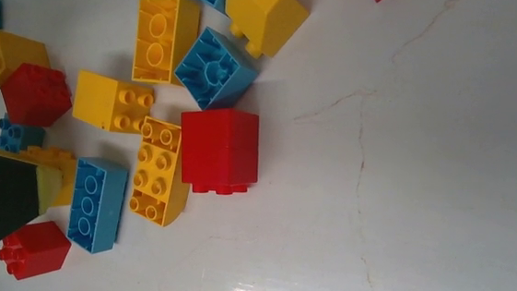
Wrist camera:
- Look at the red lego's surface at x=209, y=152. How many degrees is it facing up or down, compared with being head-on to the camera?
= up by 2°
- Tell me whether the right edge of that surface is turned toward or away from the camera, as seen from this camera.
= toward
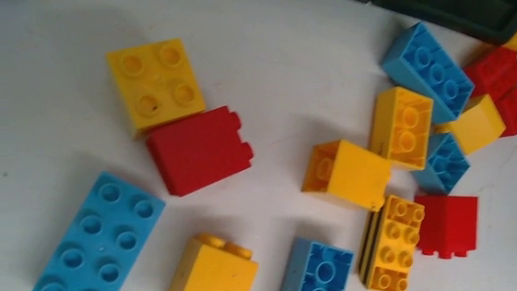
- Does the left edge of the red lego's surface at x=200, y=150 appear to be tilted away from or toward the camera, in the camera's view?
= toward
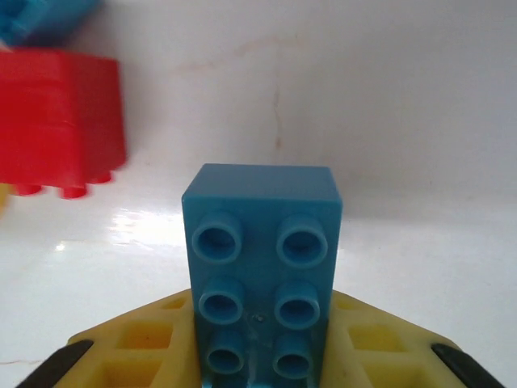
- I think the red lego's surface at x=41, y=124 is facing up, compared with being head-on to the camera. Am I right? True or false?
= false
